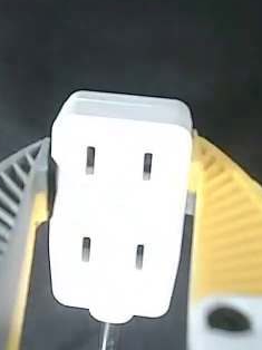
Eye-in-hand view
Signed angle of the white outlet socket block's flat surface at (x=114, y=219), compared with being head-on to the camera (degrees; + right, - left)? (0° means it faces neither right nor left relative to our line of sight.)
-4
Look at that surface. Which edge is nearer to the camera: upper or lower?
The upper edge
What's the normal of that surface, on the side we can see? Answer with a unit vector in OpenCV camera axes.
[-0.03, 0.50, -0.87]
